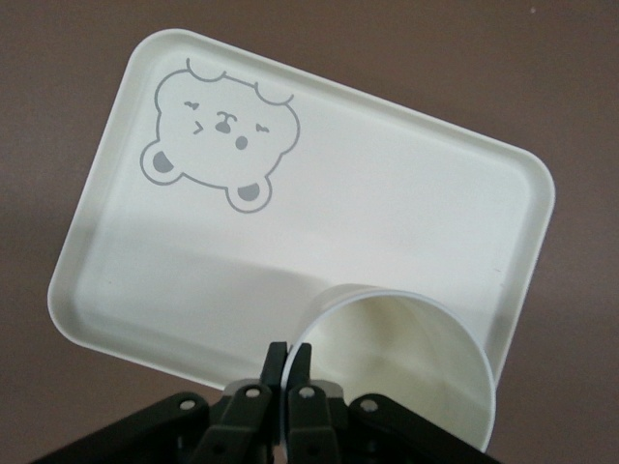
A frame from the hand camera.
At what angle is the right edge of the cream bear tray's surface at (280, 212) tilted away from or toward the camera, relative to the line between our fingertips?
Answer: Away by 3°.
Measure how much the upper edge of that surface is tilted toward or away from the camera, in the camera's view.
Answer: Away by 5°.
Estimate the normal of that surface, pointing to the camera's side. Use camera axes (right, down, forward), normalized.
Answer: [0.04, -0.03, -1.00]
